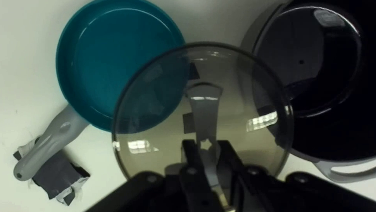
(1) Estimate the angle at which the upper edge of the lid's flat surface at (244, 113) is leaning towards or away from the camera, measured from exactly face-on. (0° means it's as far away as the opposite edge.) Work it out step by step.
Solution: Normal (right, down, forward): [0.05, 0.14, -0.99]
Result: towards by 10 degrees
